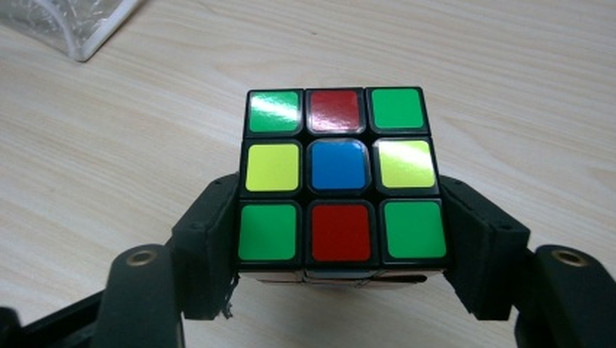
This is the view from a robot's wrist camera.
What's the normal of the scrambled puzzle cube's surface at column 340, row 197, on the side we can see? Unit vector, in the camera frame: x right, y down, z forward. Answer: (-0.02, -0.39, -0.92)
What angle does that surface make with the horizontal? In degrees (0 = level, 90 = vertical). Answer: 3°
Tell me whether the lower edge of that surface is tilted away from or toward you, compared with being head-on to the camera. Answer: Toward me
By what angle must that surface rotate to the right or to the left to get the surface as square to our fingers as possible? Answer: Turn it to the right by 2°
